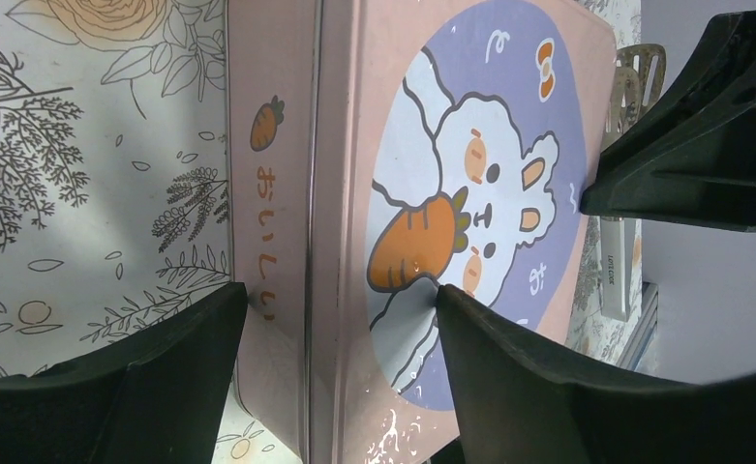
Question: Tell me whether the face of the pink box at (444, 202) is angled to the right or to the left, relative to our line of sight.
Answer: to the right

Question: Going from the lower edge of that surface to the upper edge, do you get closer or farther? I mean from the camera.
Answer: closer

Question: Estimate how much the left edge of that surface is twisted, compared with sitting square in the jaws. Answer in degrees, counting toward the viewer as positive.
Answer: 42

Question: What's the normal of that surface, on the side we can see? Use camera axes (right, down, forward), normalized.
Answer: [0.72, 0.19, -0.66]

